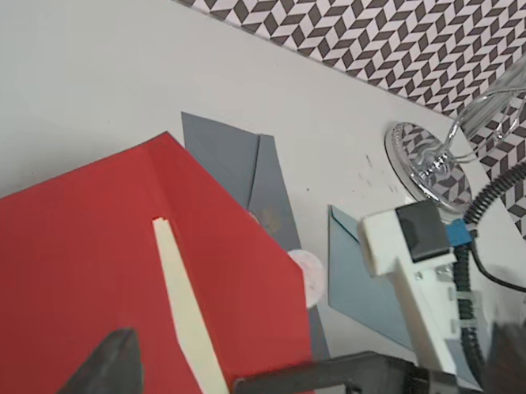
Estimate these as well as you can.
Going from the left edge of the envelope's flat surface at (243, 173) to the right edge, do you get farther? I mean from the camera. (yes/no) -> yes
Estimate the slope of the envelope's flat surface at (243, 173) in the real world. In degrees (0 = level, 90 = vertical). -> 0 degrees
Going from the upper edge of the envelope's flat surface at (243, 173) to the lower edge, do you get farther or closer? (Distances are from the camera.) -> closer
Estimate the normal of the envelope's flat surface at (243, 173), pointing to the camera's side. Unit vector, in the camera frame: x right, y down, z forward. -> (0.55, -0.55, -0.63)
